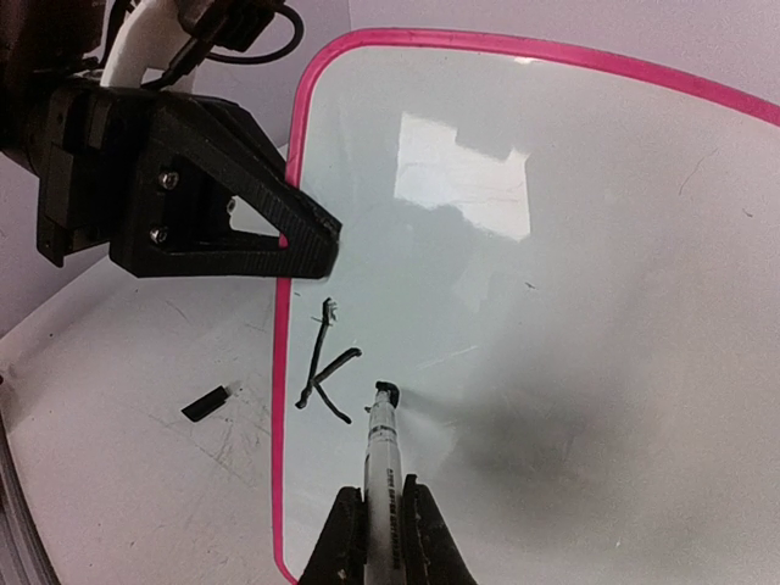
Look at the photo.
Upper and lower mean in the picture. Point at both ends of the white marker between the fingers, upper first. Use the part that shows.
(381, 382) and (384, 584)

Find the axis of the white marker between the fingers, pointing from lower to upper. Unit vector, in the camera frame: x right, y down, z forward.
[-0.02, -0.28, 0.96]

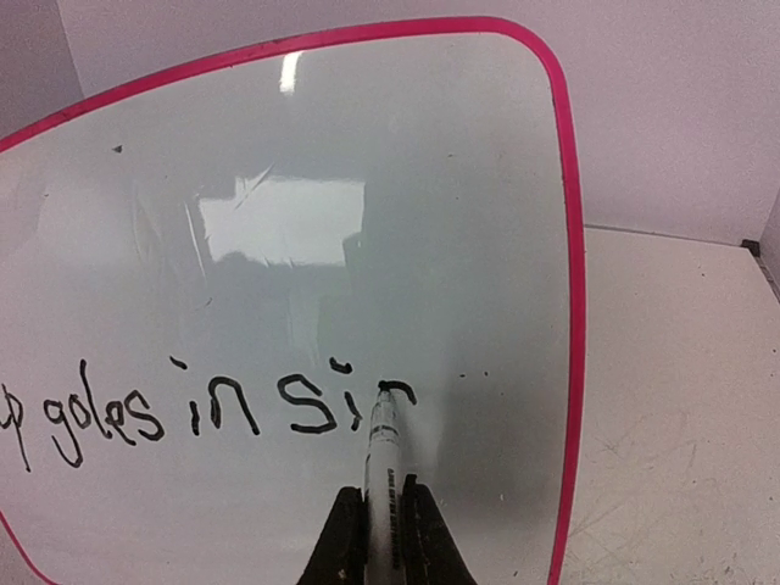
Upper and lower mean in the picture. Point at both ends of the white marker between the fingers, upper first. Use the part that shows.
(384, 390) and (383, 584)

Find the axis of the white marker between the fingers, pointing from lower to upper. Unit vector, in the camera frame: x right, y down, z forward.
[-0.01, -0.16, 0.99]

